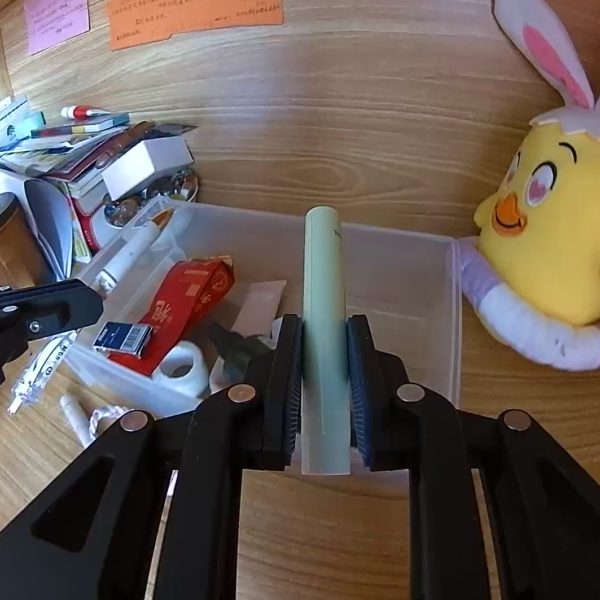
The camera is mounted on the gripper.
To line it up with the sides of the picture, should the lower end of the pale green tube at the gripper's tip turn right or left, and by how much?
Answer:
Turn it 1° left
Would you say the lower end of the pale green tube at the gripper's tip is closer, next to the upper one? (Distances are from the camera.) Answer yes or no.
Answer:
Yes
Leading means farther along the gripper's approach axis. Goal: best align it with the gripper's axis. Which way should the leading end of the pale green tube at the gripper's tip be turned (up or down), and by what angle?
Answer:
Turn it 38° down
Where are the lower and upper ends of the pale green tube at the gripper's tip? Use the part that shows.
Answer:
[326, 475] and [323, 206]
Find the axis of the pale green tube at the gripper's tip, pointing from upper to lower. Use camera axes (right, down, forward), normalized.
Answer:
x=-0.03, y=0.89, z=-0.46
